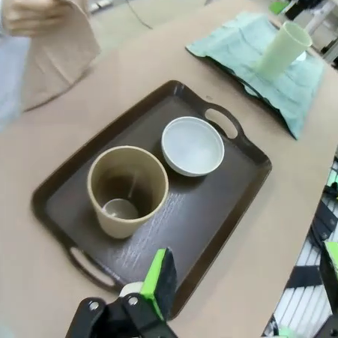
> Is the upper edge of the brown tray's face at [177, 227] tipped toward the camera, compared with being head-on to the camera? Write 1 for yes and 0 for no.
0
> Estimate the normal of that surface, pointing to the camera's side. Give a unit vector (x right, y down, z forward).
(0.25, -0.41, -0.88)
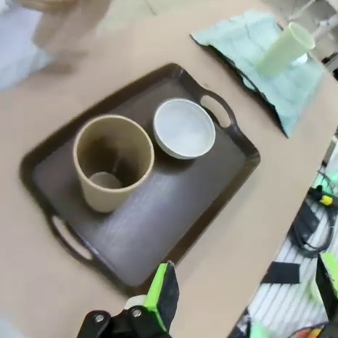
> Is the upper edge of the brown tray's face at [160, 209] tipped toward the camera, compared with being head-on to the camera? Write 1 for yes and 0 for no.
0
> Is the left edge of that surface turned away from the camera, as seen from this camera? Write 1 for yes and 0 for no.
0
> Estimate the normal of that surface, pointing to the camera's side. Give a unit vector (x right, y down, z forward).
(0.32, -0.34, -0.89)
